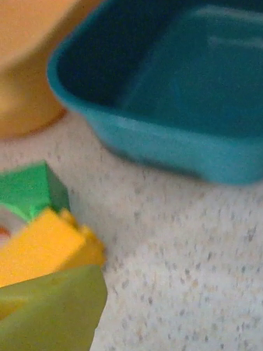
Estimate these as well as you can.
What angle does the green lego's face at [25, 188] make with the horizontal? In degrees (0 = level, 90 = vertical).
1 deg
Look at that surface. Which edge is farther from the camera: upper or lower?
The upper edge
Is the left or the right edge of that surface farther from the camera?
The left edge
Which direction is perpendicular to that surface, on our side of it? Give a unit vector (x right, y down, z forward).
[-0.24, -0.56, -0.80]
